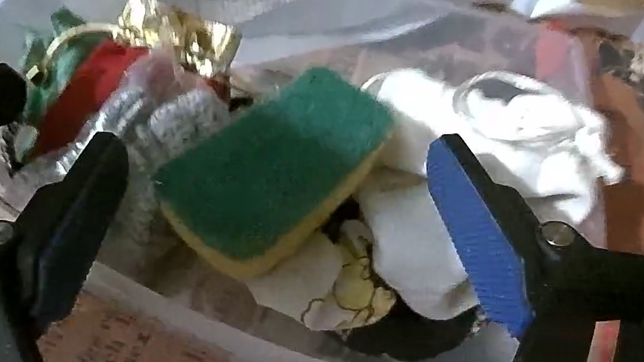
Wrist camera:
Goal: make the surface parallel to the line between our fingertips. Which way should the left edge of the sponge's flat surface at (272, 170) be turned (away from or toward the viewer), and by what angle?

0°

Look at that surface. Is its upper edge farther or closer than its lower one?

farther

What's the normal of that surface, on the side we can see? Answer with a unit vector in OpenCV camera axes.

x=0.09, y=-0.44, z=-0.90

